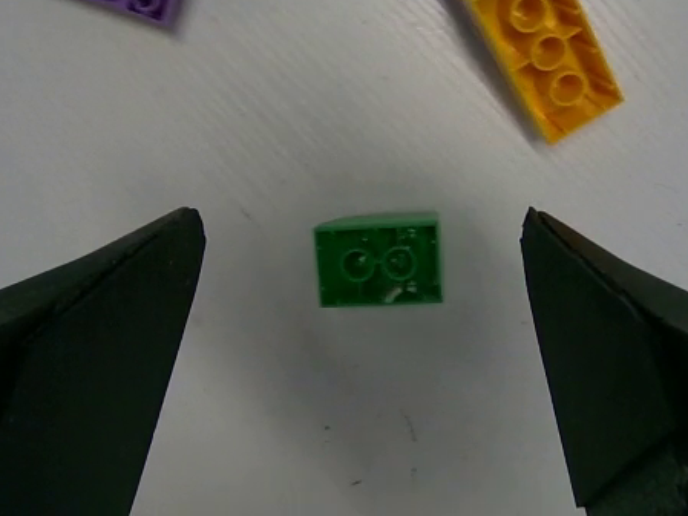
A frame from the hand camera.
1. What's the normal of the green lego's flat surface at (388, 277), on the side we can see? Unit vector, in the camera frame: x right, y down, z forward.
[-0.17, 0.22, -0.96]
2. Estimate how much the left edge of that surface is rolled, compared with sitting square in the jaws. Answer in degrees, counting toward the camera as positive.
-6
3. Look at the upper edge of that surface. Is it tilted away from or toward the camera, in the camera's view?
toward
